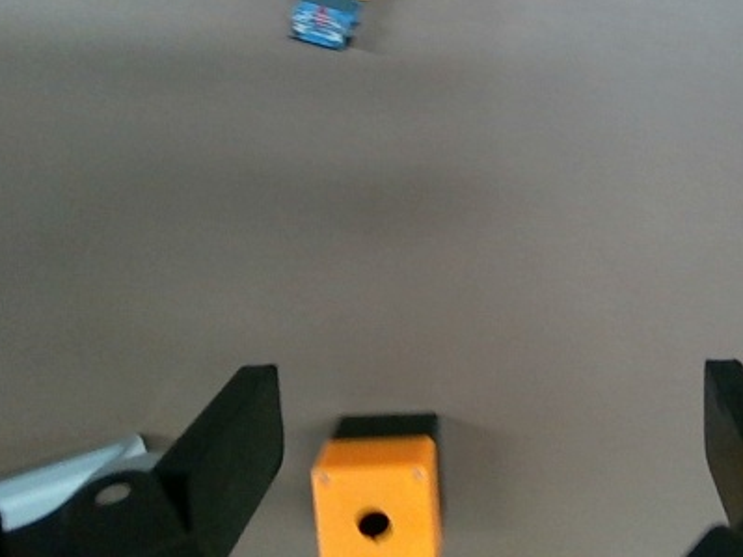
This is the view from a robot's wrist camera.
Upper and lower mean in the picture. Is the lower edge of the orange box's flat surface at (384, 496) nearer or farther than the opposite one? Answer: farther
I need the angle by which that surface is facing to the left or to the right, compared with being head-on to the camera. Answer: 12 degrees to the left
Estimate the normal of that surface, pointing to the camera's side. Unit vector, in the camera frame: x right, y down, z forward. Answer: x=-0.20, y=0.35, z=-0.91
